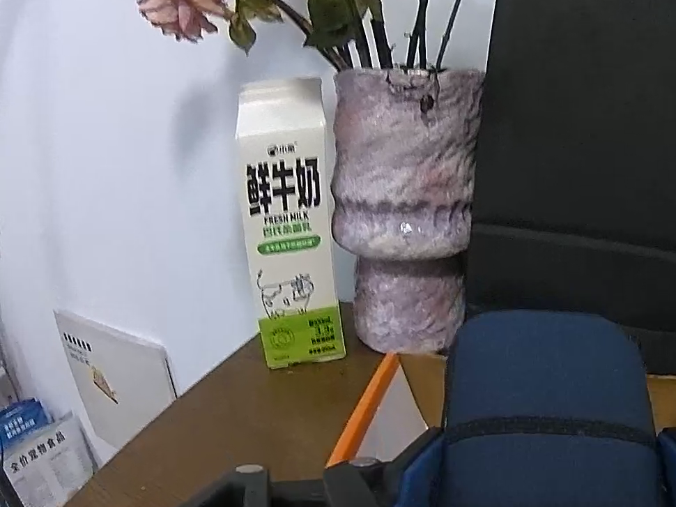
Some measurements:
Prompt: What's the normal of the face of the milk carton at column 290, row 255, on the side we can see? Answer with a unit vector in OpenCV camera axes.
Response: [0.10, 0.30, -0.95]

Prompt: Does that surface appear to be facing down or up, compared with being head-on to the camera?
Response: down

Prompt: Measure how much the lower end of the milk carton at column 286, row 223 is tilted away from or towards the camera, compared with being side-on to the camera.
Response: 14° away

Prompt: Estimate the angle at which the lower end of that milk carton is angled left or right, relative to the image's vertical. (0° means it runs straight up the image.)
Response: 6° right

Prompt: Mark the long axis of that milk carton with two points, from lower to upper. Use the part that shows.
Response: column 308, row 365 and column 278, row 80

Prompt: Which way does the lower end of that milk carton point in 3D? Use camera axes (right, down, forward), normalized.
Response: [0.11, 0.95, 0.29]

